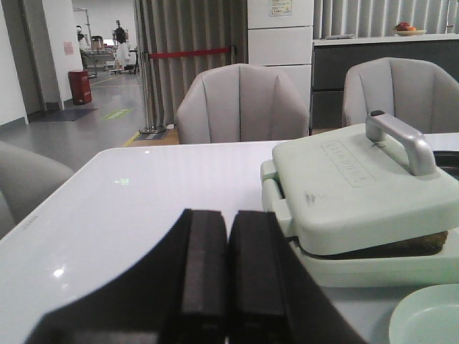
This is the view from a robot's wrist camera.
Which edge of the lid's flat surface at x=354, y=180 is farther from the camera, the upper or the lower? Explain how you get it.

Normal (right, down, forward): x=-0.26, y=-0.88, z=-0.40
Result: Upper.

